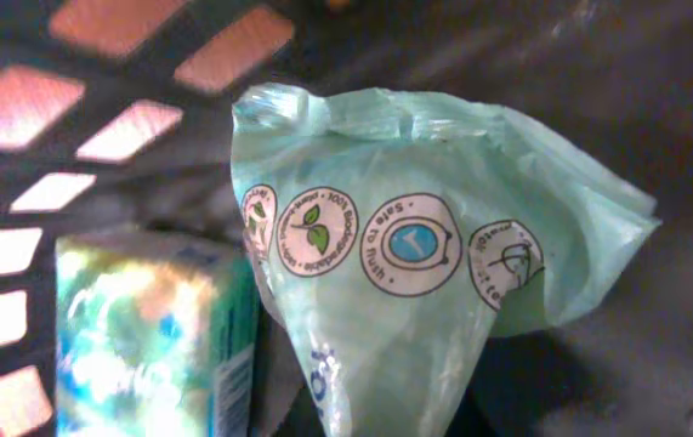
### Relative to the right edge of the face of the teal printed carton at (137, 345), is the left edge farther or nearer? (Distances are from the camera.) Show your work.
Normal (right, down, forward): [-0.36, 0.06, -0.93]
Result: farther

